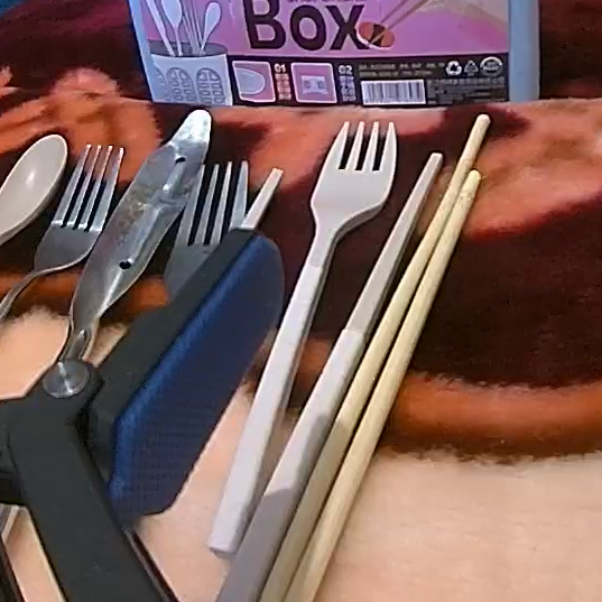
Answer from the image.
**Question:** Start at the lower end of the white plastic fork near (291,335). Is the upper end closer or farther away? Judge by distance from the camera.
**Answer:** Farther away

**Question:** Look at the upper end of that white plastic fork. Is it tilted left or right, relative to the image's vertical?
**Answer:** Right

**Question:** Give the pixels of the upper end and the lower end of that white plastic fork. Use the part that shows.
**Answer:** (377,117) and (219,553)

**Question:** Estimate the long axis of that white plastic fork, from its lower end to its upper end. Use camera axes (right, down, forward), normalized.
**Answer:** (0.28, -0.71, 0.65)

